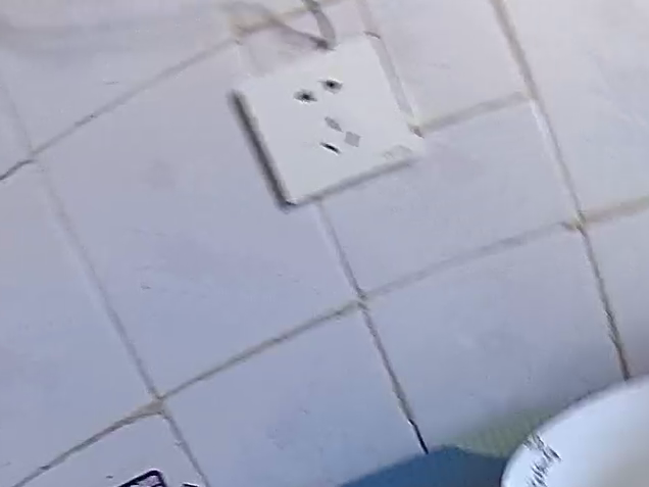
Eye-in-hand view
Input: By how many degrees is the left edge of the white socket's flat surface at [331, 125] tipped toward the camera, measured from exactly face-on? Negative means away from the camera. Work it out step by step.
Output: Normal (right, down, forward): [-0.06, 0.06, -1.00]
Result: -3
